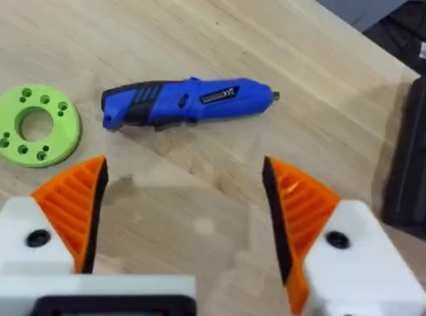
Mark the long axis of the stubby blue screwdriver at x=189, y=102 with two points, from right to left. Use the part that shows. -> x=278, y=94 and x=101, y=110
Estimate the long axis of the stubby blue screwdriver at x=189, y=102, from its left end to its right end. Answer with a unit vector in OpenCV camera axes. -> x=0.95, y=-0.12, z=0.29
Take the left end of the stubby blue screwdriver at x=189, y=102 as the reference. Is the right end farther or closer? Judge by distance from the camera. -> farther
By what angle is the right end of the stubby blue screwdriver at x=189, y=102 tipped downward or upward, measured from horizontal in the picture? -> 5 degrees upward
